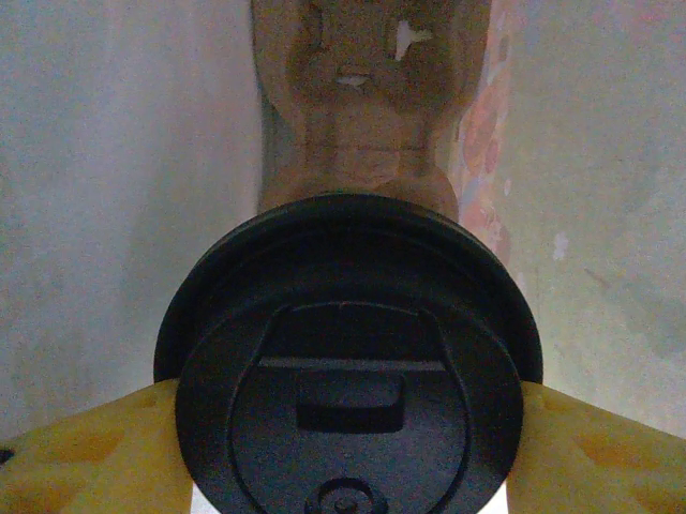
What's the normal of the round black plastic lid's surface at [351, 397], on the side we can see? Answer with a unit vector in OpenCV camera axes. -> x=0.00, y=0.26, z=-0.97
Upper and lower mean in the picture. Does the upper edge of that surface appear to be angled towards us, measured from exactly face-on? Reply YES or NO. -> YES
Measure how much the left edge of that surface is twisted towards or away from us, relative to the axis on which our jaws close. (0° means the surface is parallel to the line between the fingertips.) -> Towards by 1 deg
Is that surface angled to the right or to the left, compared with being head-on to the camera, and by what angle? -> Right by 1 deg
